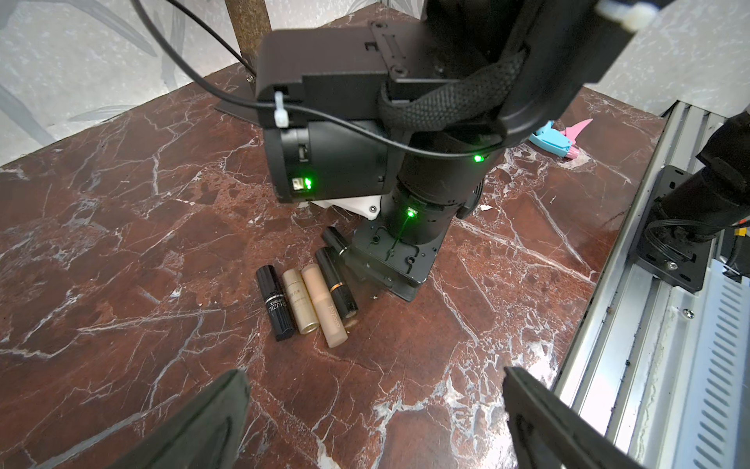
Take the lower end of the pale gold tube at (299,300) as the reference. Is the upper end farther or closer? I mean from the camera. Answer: Farther.
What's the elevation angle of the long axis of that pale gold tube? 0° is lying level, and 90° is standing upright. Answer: 0 degrees.
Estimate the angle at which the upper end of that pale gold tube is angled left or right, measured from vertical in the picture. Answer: 20 degrees left.
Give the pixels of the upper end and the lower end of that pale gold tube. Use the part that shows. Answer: (288,269) and (310,331)
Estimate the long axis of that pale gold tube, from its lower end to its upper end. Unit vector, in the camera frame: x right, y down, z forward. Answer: x=-0.47, y=-0.74, z=0.47
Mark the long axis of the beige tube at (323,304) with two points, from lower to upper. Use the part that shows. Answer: (338,345) and (308,265)
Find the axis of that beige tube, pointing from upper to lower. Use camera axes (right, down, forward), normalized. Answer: x=0.45, y=0.76, z=-0.47
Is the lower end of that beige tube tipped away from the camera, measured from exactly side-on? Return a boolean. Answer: False
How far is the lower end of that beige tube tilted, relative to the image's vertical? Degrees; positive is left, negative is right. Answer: -21
